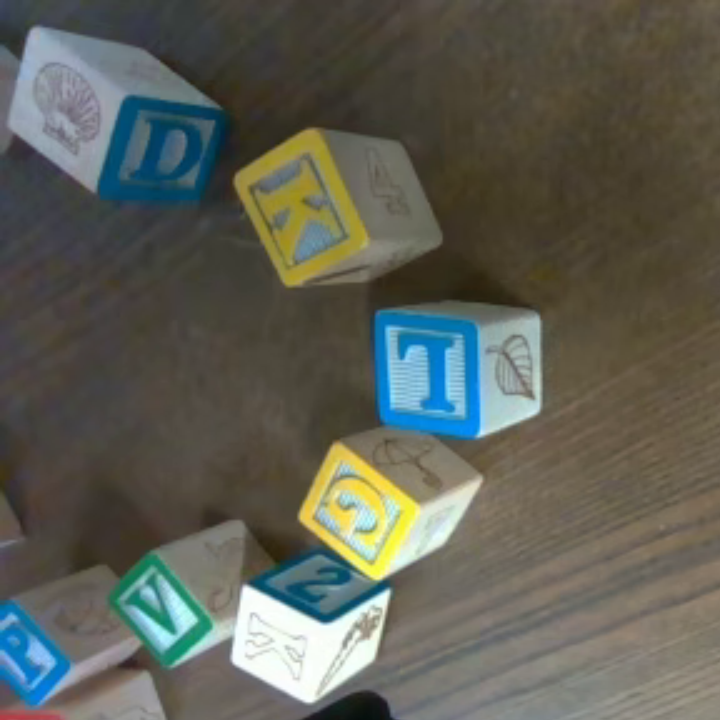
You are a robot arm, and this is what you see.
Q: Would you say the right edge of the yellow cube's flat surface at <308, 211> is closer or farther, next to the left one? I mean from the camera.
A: closer
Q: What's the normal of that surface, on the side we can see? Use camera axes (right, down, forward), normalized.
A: (-0.64, 0.14, -0.76)
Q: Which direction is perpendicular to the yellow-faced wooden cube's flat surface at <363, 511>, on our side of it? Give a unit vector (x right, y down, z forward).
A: (-0.65, 0.16, -0.74)
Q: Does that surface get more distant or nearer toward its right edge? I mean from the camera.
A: nearer
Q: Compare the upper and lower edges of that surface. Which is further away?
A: the lower edge
